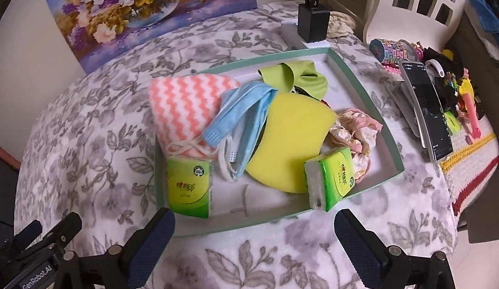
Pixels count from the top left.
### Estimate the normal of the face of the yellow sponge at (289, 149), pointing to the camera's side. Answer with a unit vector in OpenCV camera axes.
[-0.23, 0.03, -0.97]

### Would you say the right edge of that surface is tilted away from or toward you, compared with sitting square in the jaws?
toward

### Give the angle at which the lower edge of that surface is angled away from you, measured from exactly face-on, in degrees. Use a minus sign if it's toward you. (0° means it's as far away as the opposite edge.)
3

